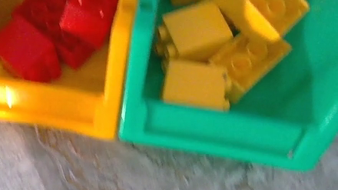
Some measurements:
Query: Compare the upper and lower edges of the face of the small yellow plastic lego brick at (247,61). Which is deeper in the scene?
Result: Upper.
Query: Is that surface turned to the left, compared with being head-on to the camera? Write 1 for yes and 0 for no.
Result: 0
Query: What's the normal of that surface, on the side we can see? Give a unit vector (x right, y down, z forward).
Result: [0.18, -0.44, -0.88]
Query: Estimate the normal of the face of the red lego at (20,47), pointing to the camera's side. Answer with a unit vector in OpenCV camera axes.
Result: [0.13, -0.48, -0.87]
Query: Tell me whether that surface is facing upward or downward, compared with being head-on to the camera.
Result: Up.
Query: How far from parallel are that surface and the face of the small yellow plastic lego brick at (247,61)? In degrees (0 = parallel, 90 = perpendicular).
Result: 4 deg.
